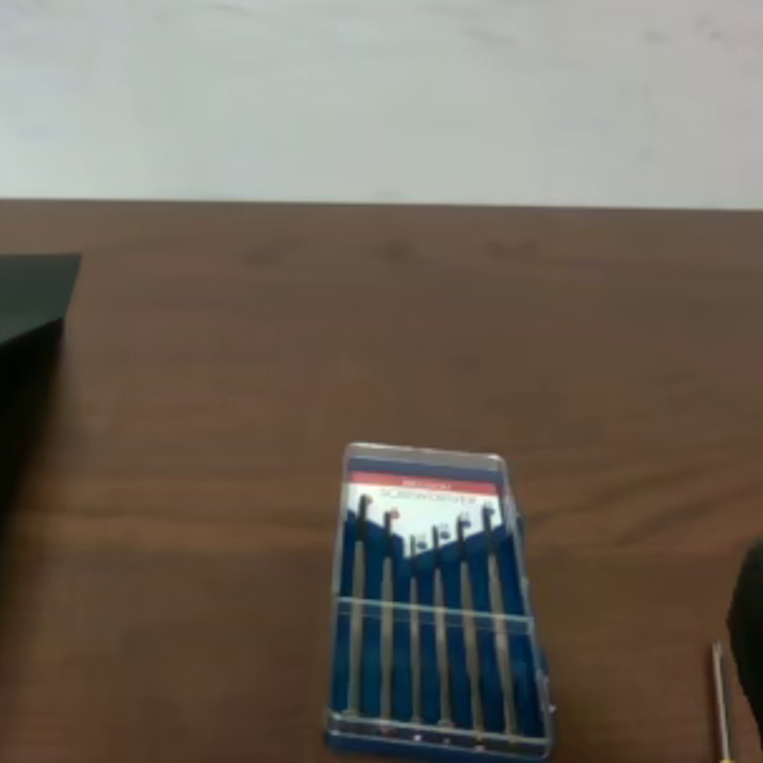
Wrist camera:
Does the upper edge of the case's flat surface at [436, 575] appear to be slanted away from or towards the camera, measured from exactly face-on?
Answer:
Away
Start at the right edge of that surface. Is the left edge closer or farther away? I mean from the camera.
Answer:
Closer
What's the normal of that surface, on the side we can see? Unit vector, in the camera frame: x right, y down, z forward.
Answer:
(0.07, -0.88, -0.48)
